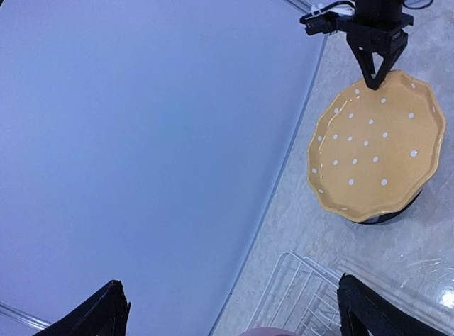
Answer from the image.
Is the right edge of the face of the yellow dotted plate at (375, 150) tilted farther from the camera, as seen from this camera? no
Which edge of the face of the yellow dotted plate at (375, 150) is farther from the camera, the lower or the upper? upper
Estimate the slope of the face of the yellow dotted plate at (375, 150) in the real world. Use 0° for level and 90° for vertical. 5 deg
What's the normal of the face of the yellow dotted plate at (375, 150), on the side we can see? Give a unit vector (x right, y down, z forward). [-0.84, -0.36, -0.41]
